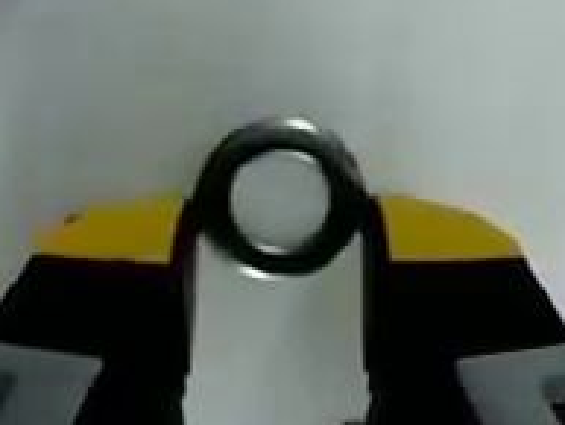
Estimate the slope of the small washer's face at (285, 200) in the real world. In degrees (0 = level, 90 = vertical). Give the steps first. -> Normal (right, down, forward): x=0.01, y=0.25, z=-0.97
Up: x=0.03, y=0.24, z=-0.97
Result: 1 degree.
